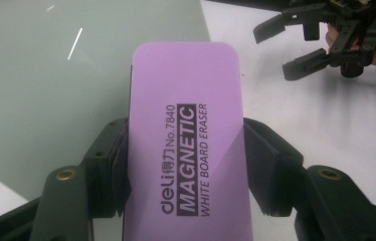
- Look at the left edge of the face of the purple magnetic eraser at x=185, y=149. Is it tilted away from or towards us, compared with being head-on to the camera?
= Towards.
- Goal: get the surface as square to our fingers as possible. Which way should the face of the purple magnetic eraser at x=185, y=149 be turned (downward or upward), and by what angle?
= Turn it down by 31 degrees.
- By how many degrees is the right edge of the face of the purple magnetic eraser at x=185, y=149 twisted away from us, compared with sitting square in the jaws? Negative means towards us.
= 2
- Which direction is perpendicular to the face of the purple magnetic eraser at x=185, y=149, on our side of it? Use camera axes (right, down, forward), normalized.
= (0.15, -0.23, -0.96)
